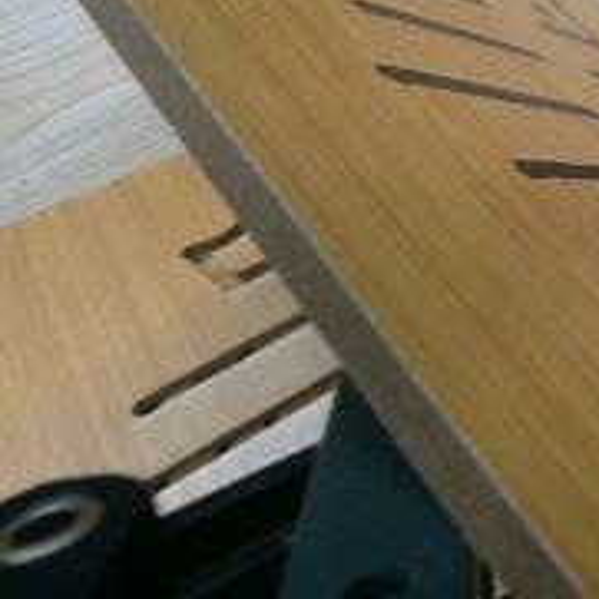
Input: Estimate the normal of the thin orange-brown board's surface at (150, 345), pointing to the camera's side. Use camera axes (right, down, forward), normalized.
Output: (-0.34, -0.39, -0.86)
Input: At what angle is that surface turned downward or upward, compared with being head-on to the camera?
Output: 23 degrees up
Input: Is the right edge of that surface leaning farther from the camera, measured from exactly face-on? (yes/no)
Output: No
